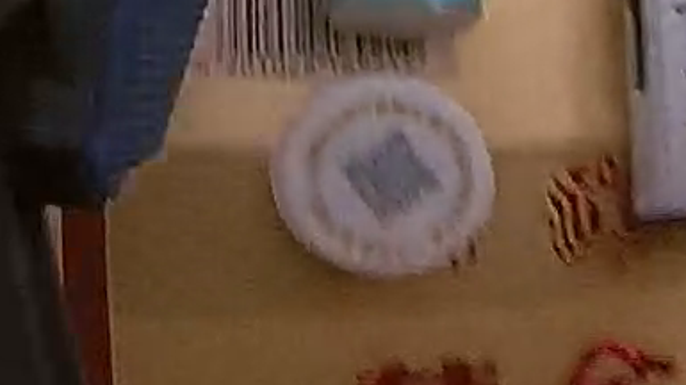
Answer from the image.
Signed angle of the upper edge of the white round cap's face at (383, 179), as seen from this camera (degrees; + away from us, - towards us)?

-3

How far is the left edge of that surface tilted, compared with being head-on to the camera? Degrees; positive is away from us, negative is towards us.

-11

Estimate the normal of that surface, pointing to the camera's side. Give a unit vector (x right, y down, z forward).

[0.15, 0.06, -0.99]

